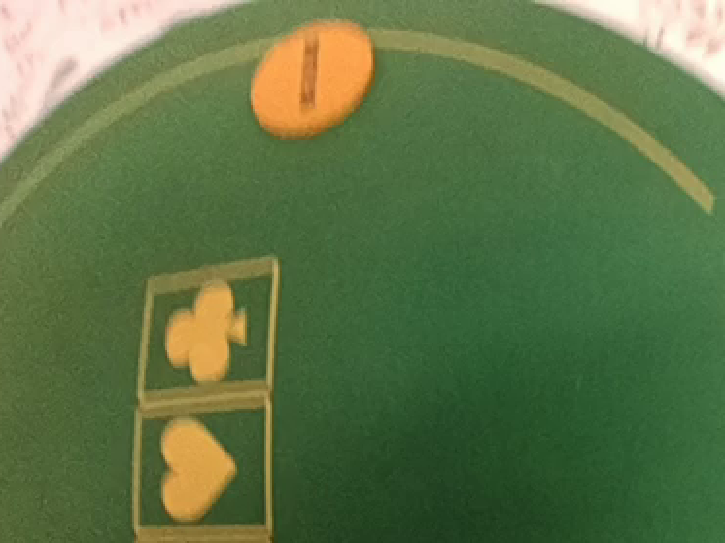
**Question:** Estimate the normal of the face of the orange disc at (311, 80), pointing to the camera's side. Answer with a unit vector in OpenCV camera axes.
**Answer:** (-0.35, -0.30, -0.89)

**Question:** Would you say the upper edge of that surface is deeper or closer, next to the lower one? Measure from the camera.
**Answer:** Deeper.

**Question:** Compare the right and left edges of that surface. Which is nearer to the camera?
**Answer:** Right.

